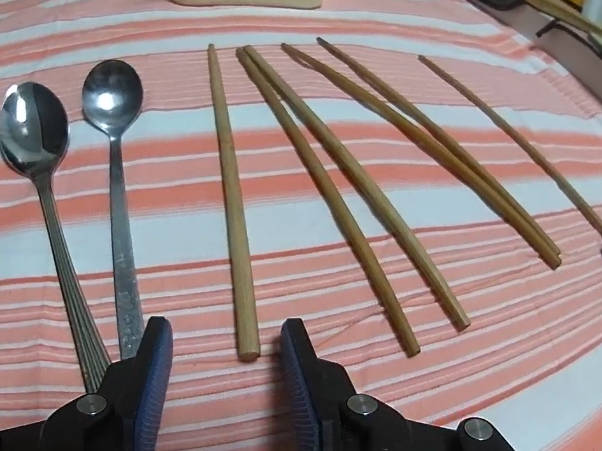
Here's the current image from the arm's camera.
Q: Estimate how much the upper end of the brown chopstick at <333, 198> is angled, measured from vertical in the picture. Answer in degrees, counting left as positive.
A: 30
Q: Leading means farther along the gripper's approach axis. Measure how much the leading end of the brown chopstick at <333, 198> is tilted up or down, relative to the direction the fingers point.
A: 34° up
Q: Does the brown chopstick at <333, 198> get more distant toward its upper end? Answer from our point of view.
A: yes
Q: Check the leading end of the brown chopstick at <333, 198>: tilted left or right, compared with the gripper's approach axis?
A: left
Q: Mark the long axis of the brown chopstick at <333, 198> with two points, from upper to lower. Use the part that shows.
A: <237, 48> and <414, 355>
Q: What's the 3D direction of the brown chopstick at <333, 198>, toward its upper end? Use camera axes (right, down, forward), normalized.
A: x=-0.35, y=-0.74, z=0.58
